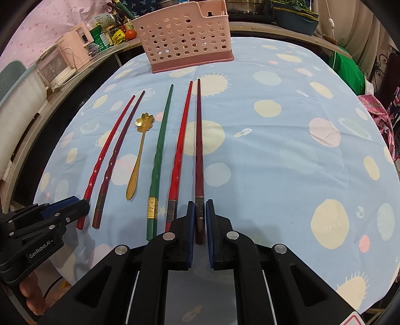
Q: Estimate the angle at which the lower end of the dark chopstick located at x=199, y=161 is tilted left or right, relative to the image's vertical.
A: right by 1°
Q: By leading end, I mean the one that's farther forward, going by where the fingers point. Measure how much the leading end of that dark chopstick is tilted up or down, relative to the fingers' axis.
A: up by 45°
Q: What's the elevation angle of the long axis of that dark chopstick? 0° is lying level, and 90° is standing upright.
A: 1°
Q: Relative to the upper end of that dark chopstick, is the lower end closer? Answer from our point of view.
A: yes
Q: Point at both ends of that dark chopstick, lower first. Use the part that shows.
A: x=200, y=244 and x=198, y=78
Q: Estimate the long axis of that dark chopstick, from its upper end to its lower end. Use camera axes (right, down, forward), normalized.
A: x=0.01, y=0.84, z=-0.54
